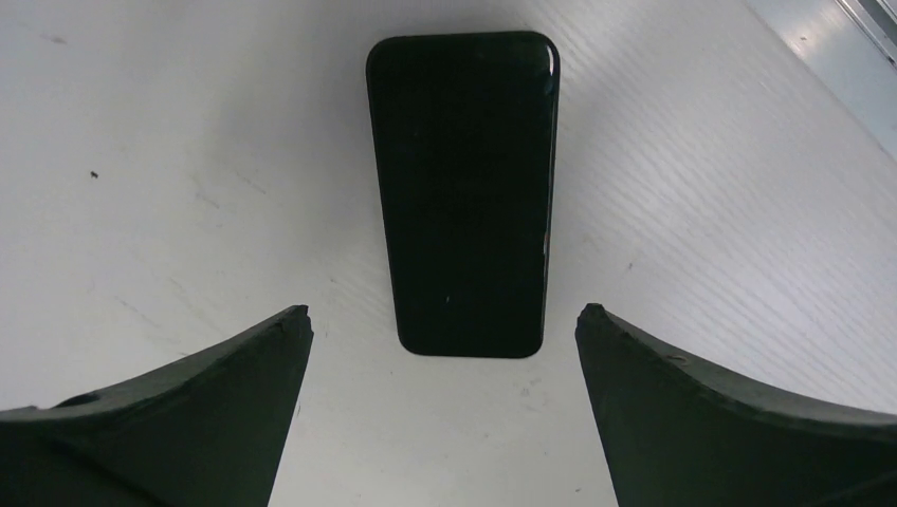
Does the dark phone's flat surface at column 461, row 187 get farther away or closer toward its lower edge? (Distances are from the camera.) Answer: Farther away
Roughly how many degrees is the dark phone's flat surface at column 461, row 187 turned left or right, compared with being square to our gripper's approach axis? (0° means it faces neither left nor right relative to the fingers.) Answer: Left by 6 degrees
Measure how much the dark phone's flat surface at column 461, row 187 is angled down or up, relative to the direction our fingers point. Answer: Up by 23 degrees
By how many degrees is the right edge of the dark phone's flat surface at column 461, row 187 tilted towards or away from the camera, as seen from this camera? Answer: Towards the camera by 5 degrees
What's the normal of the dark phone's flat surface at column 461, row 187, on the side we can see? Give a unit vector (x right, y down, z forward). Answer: (-0.10, 0.45, -0.89)
